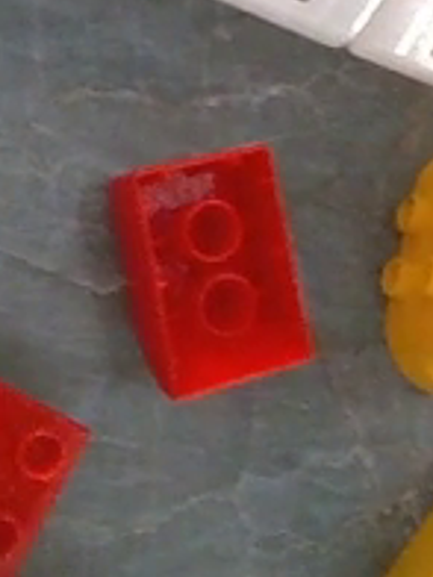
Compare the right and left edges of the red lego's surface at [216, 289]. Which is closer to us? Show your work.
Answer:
Normal (right, down, forward): (0.26, -0.02, -0.97)
Result: The left edge
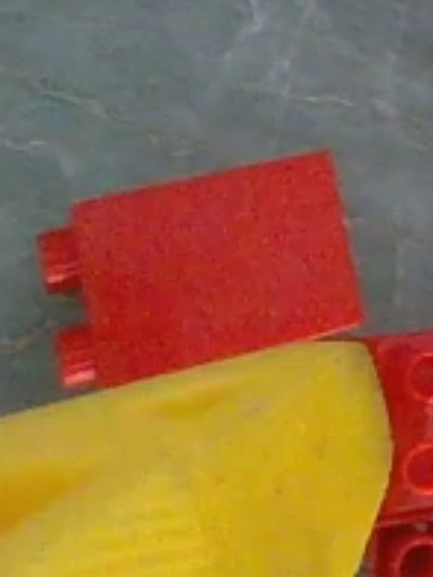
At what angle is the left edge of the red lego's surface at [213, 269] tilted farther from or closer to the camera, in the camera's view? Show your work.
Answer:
Normal (right, down, forward): (0.08, -0.02, -1.00)
Result: 5° closer to the camera
